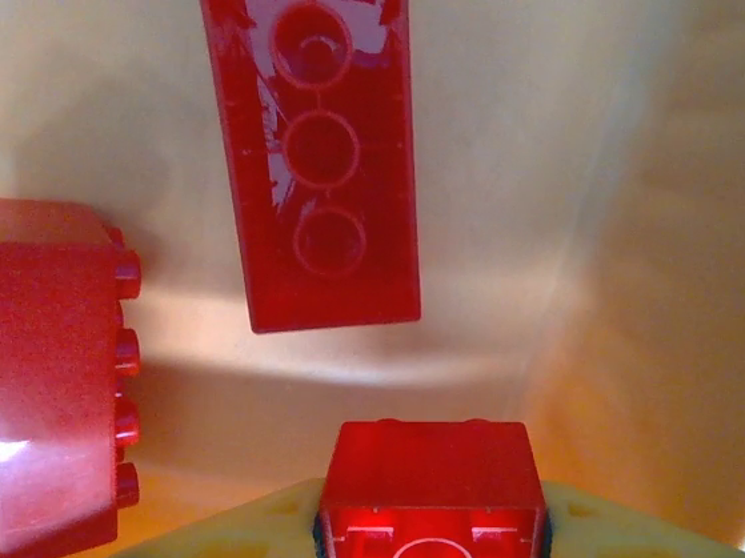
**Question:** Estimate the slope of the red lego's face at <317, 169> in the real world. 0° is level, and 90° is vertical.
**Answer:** 2°

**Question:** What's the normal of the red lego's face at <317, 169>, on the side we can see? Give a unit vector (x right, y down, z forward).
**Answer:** x=0.07, y=0.28, z=-0.96

